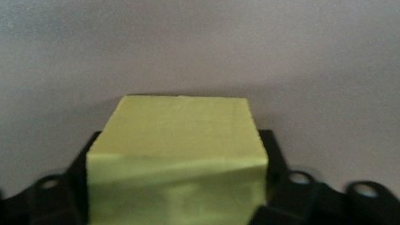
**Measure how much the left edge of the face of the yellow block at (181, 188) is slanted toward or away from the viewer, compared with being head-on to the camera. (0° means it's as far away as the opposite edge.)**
3° away.

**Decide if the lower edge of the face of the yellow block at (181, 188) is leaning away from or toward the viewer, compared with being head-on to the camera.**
Away.

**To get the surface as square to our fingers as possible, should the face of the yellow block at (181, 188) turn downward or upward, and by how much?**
Turn it 3° up.

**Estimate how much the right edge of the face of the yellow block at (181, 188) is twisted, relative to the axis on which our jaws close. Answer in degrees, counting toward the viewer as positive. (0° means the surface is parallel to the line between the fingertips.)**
-1

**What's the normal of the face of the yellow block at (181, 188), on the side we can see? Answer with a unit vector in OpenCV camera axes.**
(0.00, 0.42, -0.91)

